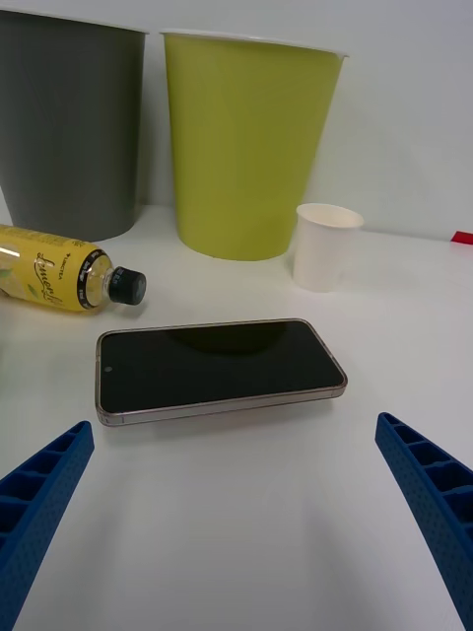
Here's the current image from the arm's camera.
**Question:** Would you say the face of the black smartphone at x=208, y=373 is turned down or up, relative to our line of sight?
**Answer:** up

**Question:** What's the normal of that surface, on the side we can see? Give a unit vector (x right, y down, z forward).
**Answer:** (0.11, -0.83, -0.55)

